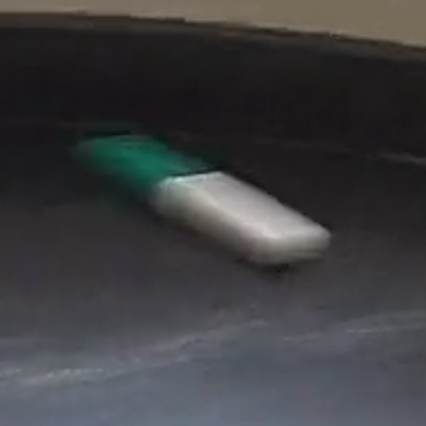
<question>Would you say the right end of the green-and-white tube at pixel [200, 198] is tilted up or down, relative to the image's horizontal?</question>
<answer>Down</answer>
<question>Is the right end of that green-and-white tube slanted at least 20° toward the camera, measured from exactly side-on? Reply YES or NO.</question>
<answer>YES</answer>
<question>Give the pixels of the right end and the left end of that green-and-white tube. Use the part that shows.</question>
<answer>[320, 260] and [78, 140]</answer>
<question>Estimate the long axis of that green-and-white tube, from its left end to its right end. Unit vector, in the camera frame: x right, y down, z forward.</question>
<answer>x=0.67, y=0.35, z=-0.65</answer>
